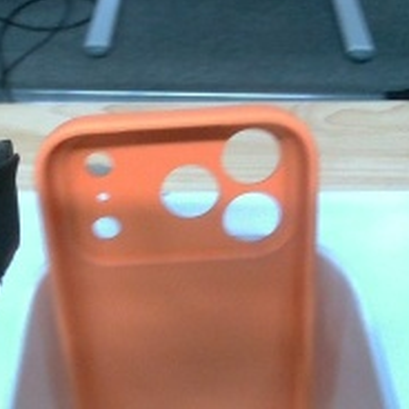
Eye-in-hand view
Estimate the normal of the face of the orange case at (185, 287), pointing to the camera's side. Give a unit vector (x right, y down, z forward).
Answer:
[0.09, 0.42, -0.90]
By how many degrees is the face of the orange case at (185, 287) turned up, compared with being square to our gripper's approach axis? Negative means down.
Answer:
0
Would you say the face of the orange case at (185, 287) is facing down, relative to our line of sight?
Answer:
yes
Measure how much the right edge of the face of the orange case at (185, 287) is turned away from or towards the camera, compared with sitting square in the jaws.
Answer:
away by 1 degree
